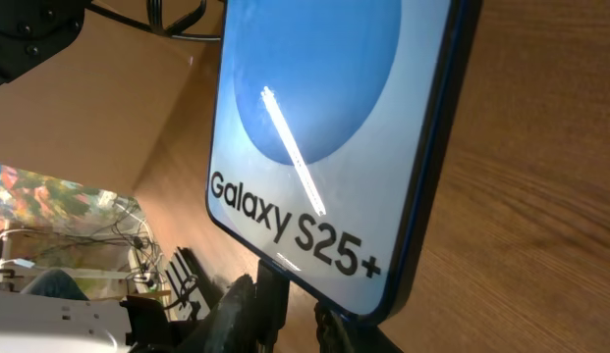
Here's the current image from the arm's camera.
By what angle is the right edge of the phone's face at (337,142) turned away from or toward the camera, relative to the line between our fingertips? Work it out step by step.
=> Normal (right, down, forward): [-0.68, 0.01, -0.74]
Line between the fingertips: [1.00, 0.01, 0.03]
Result: toward the camera by 44°
